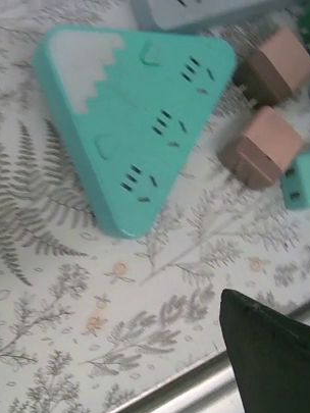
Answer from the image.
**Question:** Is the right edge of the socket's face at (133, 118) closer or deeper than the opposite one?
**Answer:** deeper

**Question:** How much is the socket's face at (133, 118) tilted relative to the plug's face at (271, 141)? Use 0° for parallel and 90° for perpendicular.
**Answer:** 10 deg

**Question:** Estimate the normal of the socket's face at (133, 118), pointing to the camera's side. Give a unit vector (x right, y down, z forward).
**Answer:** x=0.48, y=0.01, z=-0.87

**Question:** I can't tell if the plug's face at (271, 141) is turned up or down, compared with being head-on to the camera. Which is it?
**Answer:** up

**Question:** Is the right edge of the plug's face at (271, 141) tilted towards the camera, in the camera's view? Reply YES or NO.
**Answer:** NO

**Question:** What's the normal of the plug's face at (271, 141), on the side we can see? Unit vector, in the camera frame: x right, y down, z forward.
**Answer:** x=0.39, y=-0.14, z=-0.91

